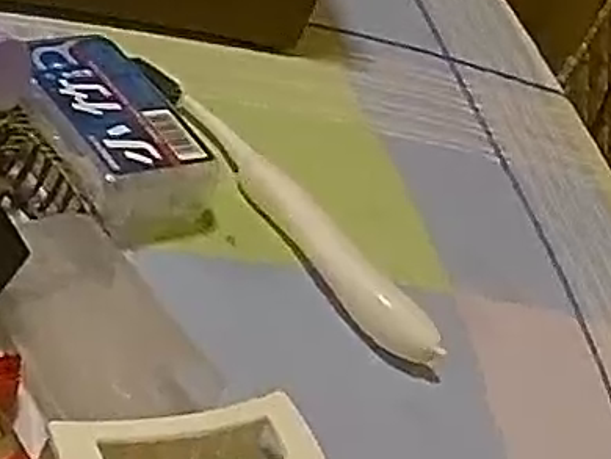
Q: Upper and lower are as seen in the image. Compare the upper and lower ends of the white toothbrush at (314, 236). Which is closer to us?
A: lower
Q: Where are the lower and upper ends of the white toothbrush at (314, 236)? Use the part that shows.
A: (429, 377) and (190, 103)
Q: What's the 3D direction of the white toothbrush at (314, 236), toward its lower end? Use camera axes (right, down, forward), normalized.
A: (0.65, 0.69, -0.33)
